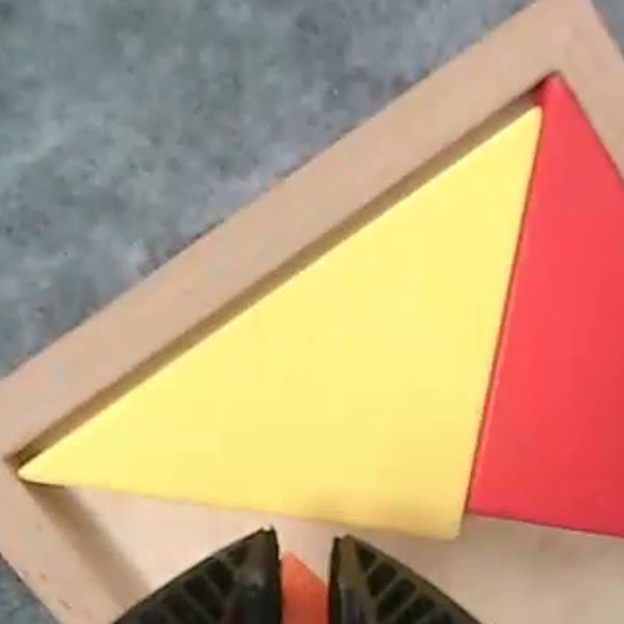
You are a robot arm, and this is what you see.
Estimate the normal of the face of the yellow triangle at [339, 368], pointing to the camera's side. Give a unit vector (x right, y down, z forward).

(0.07, 0.06, -1.00)

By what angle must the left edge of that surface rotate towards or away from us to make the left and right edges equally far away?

Turn it away from us by 6 deg

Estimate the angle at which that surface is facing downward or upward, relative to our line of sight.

Down by 7 deg

